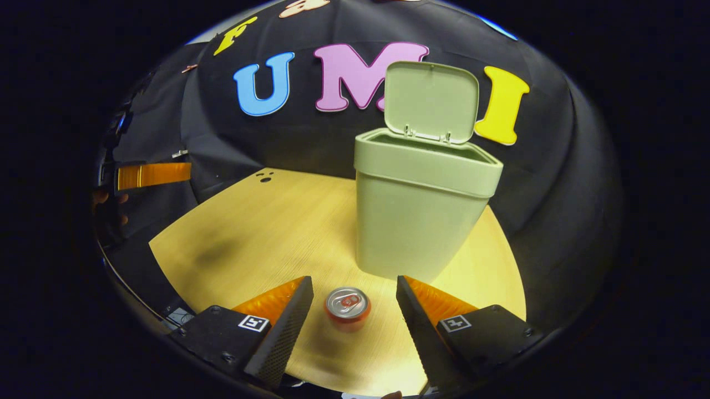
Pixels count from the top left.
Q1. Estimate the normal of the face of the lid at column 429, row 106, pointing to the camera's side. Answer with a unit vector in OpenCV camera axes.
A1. x=-0.40, y=0.52, z=-0.76

